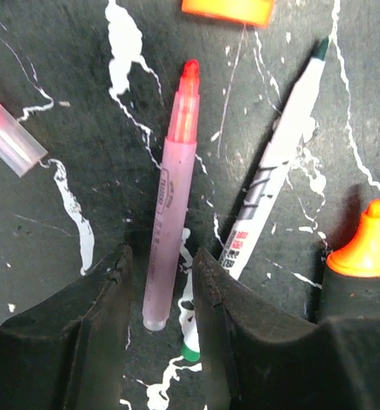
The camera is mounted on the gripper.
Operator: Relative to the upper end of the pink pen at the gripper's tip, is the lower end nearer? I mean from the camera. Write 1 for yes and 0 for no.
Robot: 0
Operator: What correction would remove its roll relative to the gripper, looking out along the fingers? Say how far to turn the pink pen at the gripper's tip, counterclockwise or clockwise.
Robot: turn it counterclockwise by 8°
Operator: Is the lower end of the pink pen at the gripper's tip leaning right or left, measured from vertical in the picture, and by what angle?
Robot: left by 8°
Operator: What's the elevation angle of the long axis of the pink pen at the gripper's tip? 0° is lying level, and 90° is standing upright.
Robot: 1°
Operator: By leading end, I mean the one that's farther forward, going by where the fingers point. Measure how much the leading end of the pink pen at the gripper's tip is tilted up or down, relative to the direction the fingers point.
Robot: up by 62°
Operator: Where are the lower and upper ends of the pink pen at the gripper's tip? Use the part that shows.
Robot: 153,331 and 193,59
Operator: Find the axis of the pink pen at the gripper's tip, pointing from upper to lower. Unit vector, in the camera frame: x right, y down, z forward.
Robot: x=-0.15, y=0.92, z=0.36
